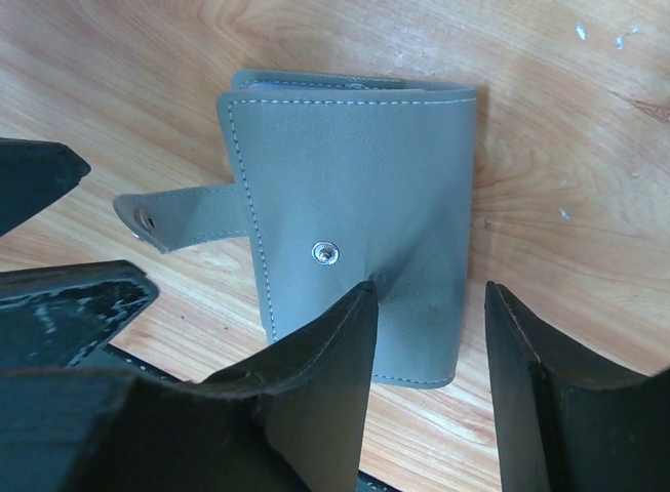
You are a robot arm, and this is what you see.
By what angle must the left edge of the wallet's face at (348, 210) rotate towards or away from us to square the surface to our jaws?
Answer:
Turn it 5° towards us
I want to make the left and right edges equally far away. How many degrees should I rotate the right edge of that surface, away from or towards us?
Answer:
Turn it 16° away from us
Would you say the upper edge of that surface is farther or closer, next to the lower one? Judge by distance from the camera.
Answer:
Closer
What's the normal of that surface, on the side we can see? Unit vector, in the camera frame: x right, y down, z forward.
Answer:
[-0.28, 0.45, -0.85]
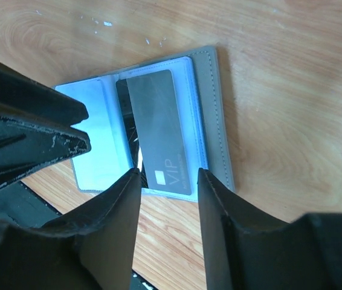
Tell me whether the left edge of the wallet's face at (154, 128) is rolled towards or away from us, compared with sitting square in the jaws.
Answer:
Away from us
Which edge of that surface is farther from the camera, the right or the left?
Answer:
The left edge
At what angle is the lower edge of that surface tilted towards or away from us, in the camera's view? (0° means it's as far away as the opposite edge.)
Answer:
16° away from us
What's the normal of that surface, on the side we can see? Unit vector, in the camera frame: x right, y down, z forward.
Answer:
[-0.50, 0.28, -0.82]
